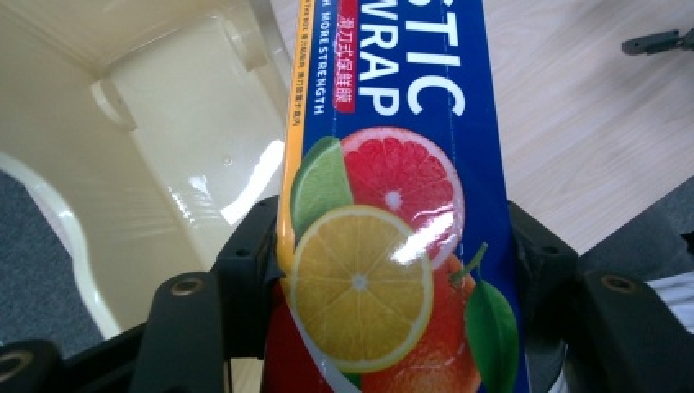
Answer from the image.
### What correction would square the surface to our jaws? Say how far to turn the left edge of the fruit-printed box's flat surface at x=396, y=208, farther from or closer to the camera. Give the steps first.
Normal (right, down, forward): (0.04, -0.31, -0.95)
Line between the fingertips: (1.00, 0.00, 0.00)
Result: turn it farther from the camera by 2°

